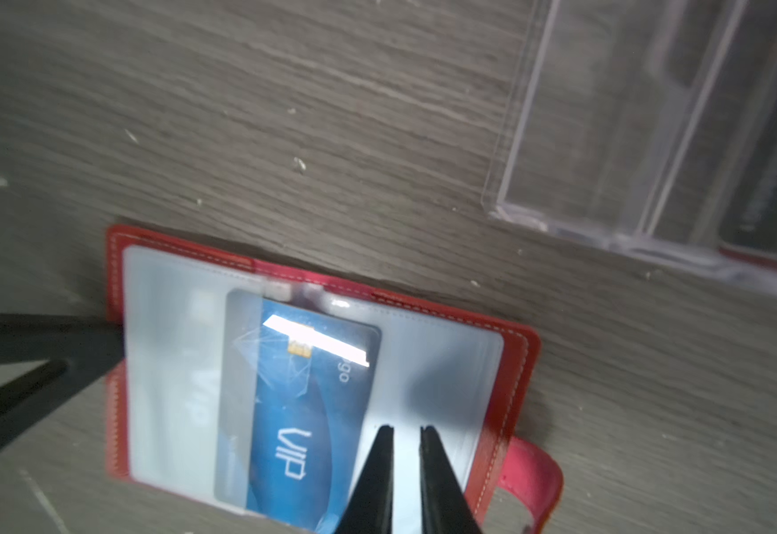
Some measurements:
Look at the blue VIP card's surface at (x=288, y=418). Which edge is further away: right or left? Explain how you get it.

Normal (right, down, forward): [-0.18, 0.18, -0.97]
Result: Left

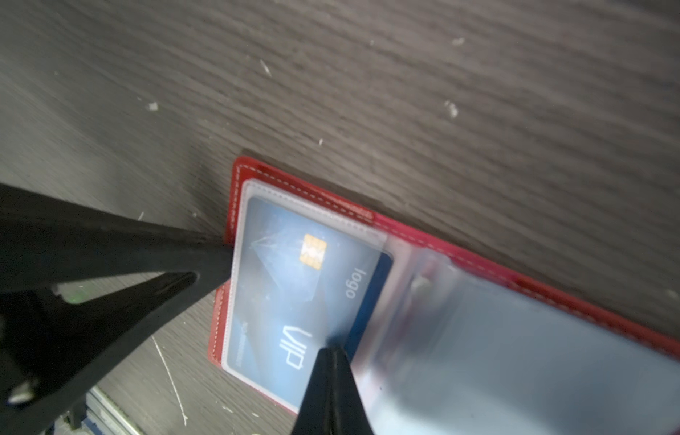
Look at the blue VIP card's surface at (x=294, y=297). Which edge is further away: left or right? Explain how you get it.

Normal (right, down, forward): [-0.30, 0.23, -0.93]
Result: Left

